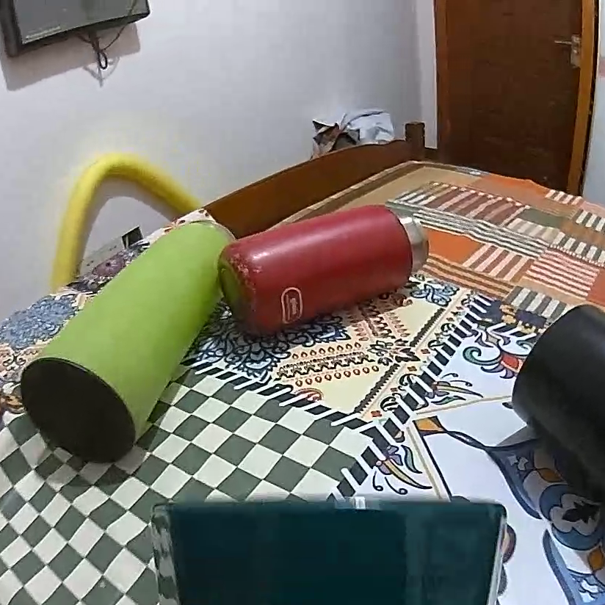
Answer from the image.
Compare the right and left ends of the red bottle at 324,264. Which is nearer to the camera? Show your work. Ends: right 425,234; left 226,301
Axis, left to right (right, down, forward): (0.87, -0.35, 0.35)
Result: left
